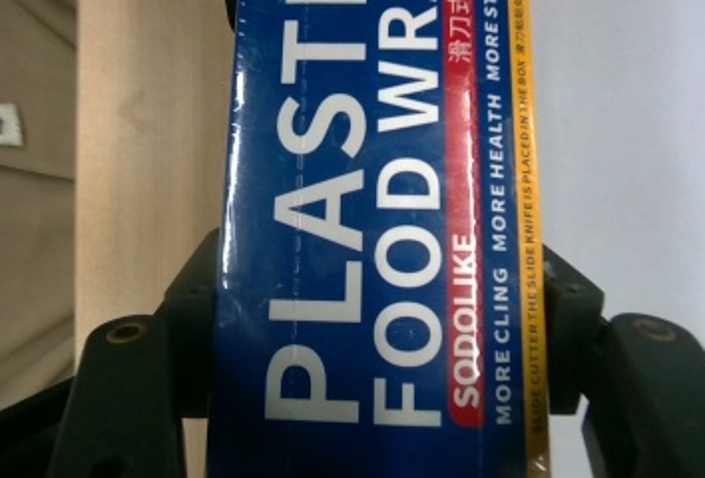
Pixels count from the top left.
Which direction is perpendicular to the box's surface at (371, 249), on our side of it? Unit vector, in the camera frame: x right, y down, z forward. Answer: (-0.01, -0.14, -0.99)
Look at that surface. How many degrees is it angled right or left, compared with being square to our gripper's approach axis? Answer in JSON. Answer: {"direction": "left", "degrees": 3}
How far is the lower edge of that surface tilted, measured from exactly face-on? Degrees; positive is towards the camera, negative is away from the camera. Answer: 7
